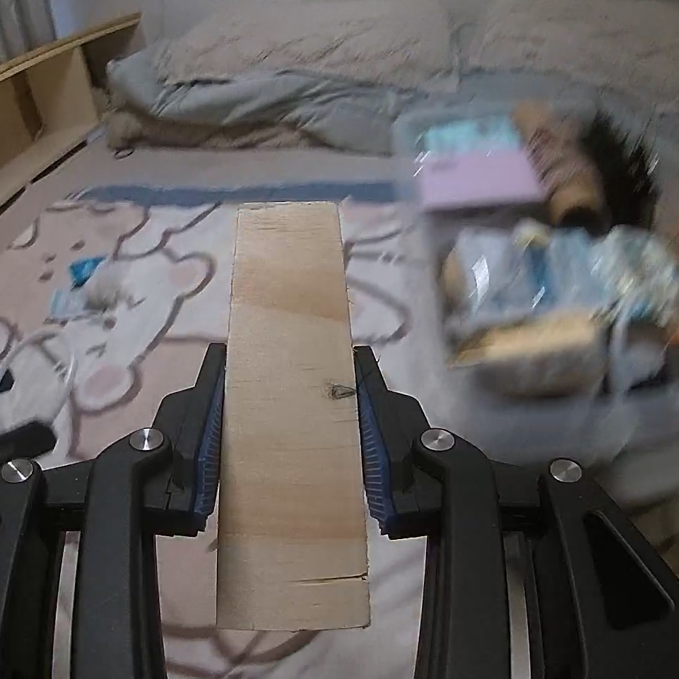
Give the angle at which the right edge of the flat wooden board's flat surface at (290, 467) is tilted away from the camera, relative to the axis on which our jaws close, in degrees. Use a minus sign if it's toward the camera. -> -3
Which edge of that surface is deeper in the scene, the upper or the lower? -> the upper edge
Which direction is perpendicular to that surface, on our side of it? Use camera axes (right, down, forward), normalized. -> (0.04, -0.53, -0.84)
